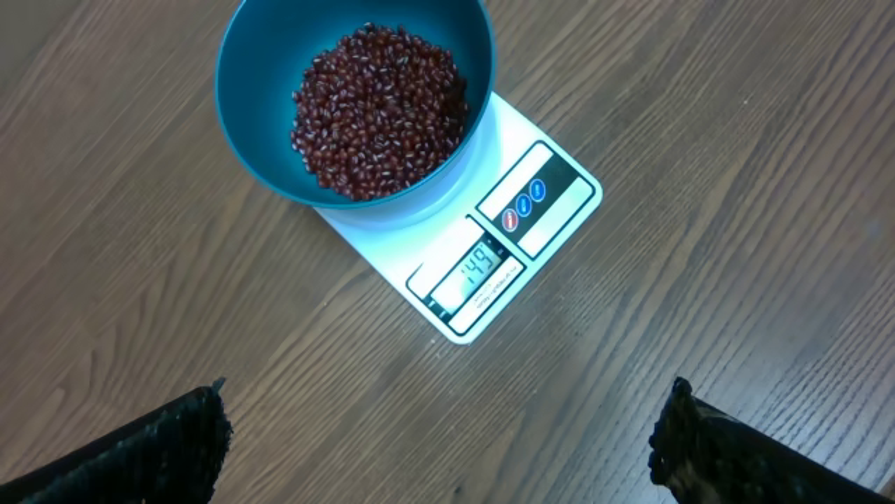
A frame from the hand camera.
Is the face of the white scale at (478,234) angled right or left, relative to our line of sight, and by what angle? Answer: 0°
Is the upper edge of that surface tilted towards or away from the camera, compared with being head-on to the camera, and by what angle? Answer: away by 6°
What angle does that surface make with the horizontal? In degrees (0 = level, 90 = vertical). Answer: 6°
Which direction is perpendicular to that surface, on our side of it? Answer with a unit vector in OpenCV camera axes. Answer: (-0.07, -0.07, -0.99)
